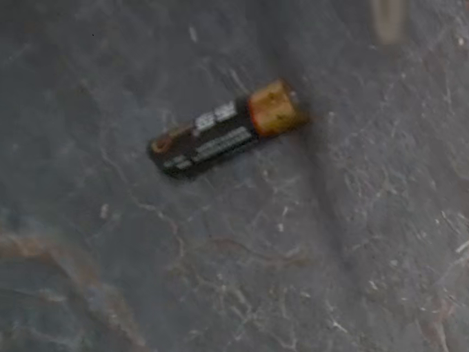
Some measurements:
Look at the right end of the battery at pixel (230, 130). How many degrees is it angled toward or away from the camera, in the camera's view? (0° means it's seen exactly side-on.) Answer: Toward the camera by 24 degrees.
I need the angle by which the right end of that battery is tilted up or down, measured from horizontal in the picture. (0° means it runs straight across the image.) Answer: Up by 27 degrees.
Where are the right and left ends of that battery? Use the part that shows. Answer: (296, 97) and (158, 167)
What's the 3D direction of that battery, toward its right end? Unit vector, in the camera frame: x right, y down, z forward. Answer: [0.77, -0.48, -0.43]
